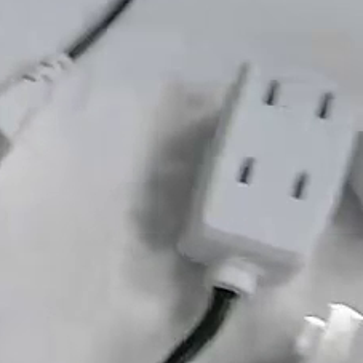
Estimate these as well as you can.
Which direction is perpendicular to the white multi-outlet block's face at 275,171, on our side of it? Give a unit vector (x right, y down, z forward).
x=0.23, y=-0.39, z=-0.89
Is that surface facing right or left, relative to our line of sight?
Right
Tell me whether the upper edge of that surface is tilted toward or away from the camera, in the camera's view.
Away
